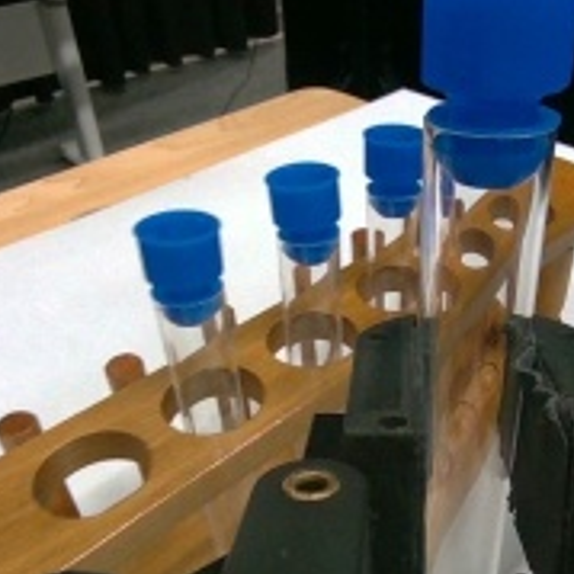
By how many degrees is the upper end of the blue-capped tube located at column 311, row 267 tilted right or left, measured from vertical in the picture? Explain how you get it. Ends: upper column 307, row 164; lower column 314, row 366
Result: Left by 2°
